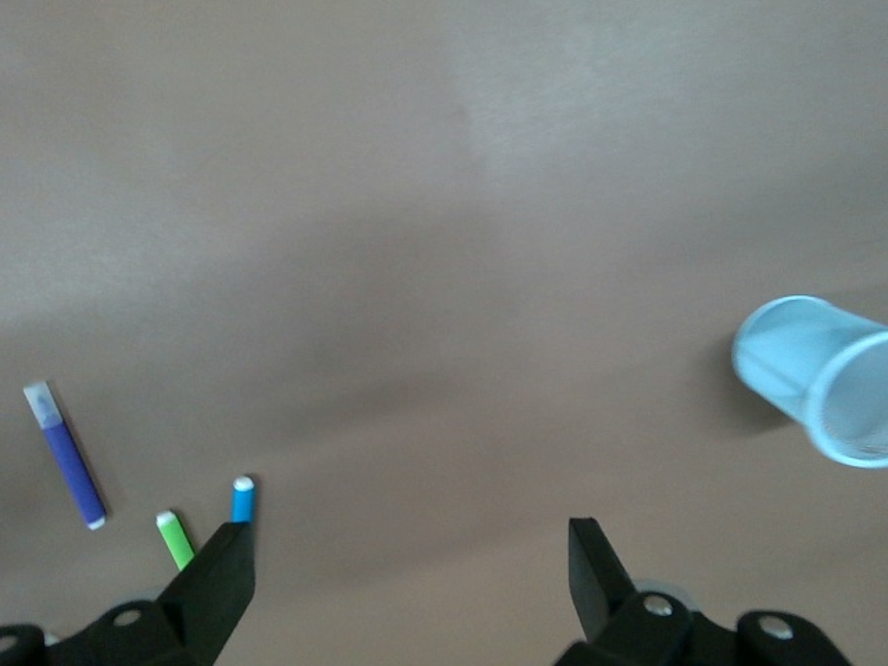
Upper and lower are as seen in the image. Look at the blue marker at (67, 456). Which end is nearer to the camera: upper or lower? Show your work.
Ends: upper (32, 384); lower (101, 526)
Axis, lower to upper (right, down, forward): x=-0.26, y=-0.94, z=-0.23
Result: upper
